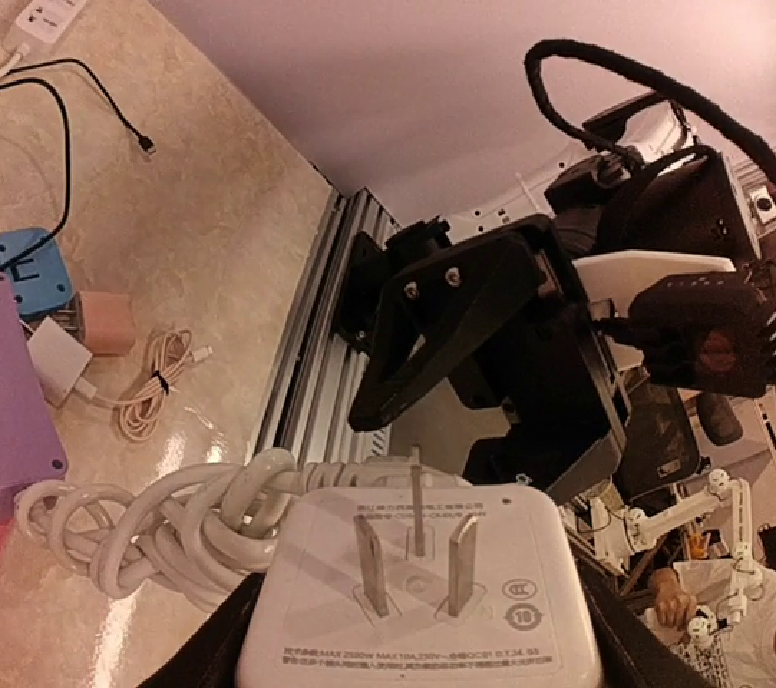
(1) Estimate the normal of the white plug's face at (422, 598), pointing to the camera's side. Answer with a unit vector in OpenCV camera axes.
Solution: x=-0.07, y=-0.90, z=-0.43
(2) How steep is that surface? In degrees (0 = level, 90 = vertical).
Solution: 60 deg
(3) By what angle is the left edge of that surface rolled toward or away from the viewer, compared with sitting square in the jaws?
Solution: 1 deg away
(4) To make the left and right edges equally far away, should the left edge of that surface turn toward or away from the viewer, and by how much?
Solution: turn it 2 deg toward the viewer
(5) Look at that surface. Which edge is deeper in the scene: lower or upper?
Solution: upper
